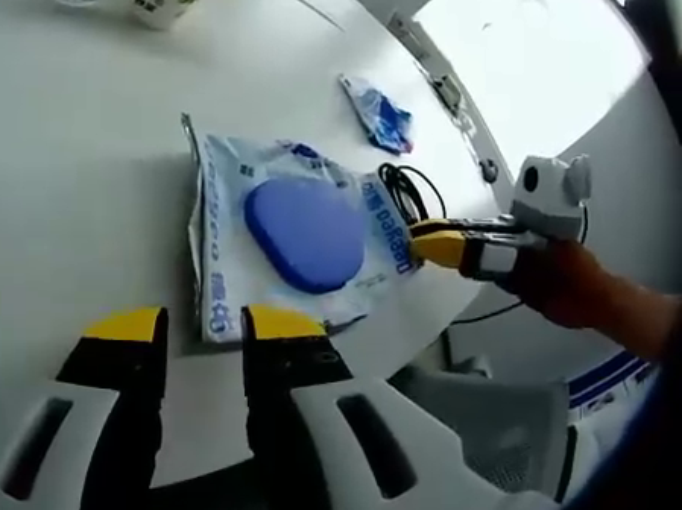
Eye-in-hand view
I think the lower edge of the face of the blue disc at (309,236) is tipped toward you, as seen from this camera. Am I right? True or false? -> True
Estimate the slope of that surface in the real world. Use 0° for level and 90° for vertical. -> 3°
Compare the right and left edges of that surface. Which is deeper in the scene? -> The right edge
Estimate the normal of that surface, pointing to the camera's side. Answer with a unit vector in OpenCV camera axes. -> (0.76, -0.31, -0.57)
